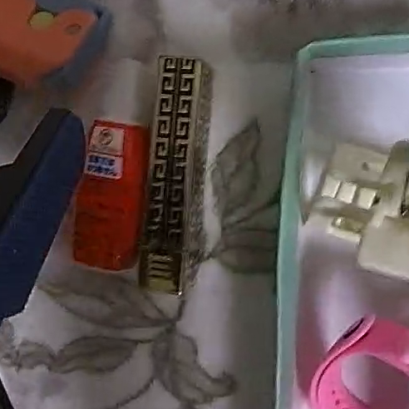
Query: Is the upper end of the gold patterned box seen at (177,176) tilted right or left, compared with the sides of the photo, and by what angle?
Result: right by 4 degrees
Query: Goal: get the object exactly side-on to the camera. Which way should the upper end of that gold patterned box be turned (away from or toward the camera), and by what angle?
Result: turn it away from the camera by 3 degrees
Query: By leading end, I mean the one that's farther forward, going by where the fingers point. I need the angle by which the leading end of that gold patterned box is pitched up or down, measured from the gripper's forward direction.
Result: up by 55 degrees
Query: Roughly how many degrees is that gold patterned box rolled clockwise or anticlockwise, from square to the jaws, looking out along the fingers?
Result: clockwise by 4 degrees
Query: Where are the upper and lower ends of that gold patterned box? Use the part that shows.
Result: (187,56) and (169,295)
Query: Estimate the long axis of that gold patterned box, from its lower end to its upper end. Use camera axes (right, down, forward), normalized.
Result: x=0.07, y=-0.99, z=-0.10
